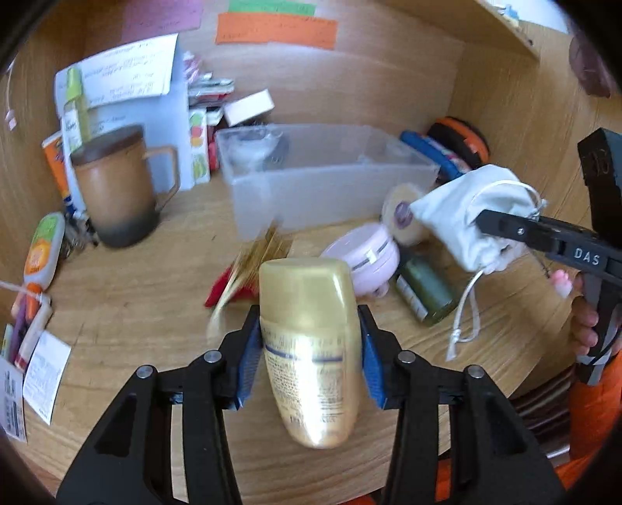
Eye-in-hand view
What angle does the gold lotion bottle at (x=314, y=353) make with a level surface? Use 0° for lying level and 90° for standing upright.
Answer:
47°
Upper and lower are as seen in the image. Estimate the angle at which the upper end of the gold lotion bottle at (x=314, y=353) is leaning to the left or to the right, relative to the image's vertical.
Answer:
4° to the left
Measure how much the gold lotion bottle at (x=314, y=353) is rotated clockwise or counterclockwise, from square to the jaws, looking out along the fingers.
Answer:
5° counterclockwise
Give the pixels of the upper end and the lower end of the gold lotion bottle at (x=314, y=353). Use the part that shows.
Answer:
(x=307, y=256) and (x=322, y=448)
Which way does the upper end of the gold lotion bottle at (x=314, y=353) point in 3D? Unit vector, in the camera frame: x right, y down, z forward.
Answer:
[-0.07, -1.00, -0.02]
